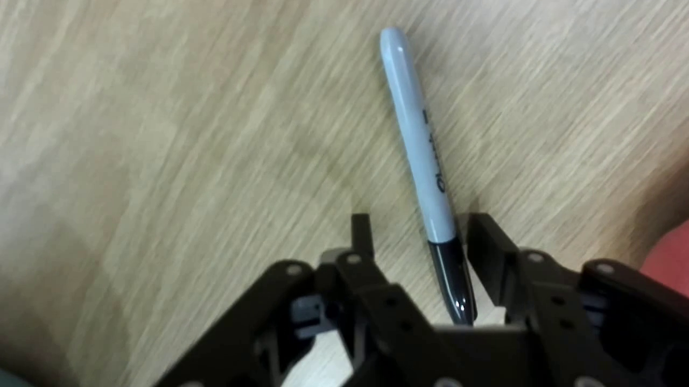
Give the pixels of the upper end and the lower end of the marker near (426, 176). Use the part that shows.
(390, 27) and (462, 326)
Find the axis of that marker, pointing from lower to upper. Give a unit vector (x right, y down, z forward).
(-0.28, -0.92, -0.28)
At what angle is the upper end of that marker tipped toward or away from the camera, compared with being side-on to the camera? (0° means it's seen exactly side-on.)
Toward by 19 deg
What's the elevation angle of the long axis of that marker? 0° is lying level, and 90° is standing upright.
0 deg
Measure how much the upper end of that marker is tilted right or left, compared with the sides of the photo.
Left by 14 deg
